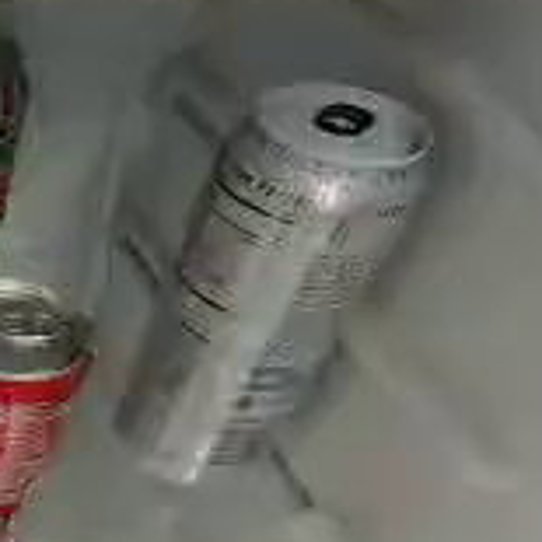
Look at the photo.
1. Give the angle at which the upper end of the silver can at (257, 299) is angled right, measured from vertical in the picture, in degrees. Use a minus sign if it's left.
30
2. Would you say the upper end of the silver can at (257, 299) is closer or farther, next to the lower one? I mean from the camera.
closer
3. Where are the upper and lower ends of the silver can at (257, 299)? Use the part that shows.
(375, 92) and (156, 474)
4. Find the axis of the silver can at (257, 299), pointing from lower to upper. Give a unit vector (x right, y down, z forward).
x=0.37, y=-0.79, z=-0.49
